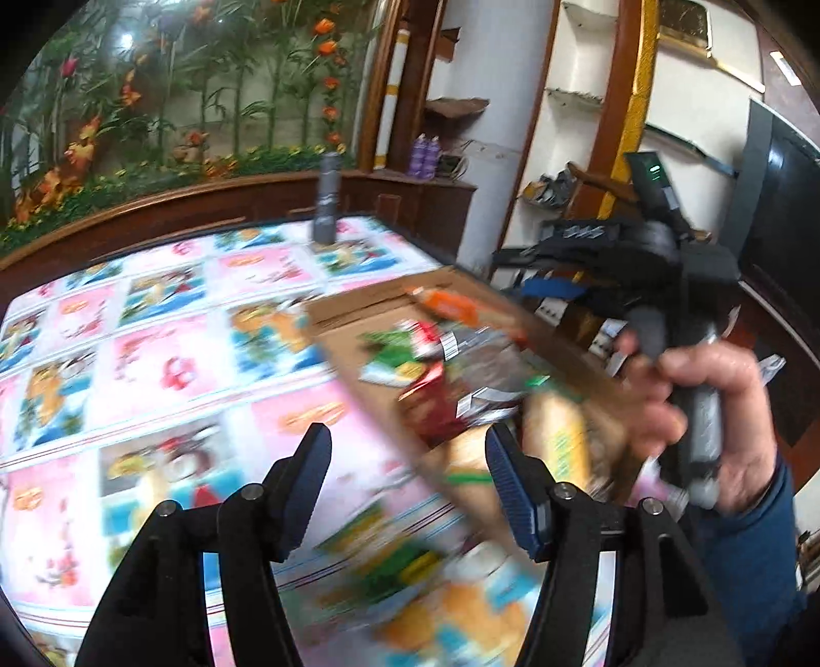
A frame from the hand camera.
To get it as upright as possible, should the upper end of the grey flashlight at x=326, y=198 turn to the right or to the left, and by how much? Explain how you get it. Ends: upper x=333, y=152; lower x=321, y=245
Axis, lower to upper (right, down, forward): x=0.19, y=-0.83, z=-0.52
Up: x=0.17, y=-0.79, z=-0.59
Result: Turn it to the left by 2°.
